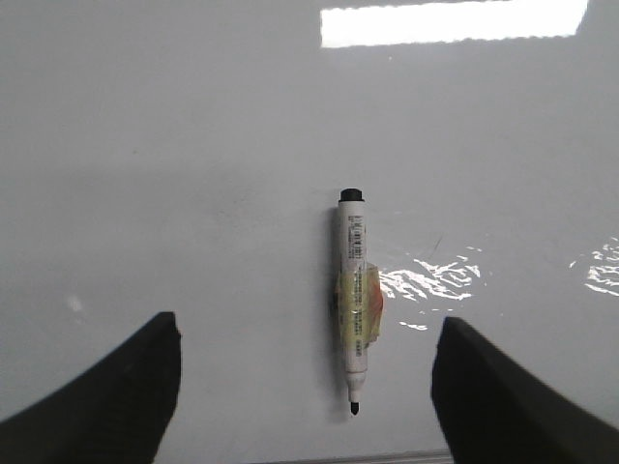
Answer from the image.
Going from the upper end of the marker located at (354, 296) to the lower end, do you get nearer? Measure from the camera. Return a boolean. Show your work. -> Ends: lower (357, 414); upper (352, 188)
Axis, upper to lower (right, down, forward): (0.03, 1.00, 0.08)
Result: false
